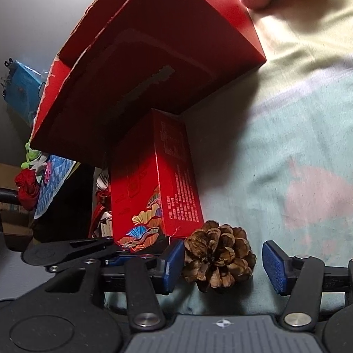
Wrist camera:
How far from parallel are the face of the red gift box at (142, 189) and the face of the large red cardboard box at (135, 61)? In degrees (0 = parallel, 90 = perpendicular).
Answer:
90°
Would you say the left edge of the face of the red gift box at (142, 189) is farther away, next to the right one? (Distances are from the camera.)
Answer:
Yes
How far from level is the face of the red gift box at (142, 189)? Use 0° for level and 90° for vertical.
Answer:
1°
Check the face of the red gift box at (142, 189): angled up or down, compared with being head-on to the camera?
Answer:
Up
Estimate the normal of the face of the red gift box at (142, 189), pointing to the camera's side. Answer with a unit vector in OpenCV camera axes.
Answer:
(-0.75, -0.21, -0.63)
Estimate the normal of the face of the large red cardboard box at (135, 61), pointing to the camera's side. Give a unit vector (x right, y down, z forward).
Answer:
(0.09, 0.91, -0.41)
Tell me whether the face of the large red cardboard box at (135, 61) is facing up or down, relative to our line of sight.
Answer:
Down
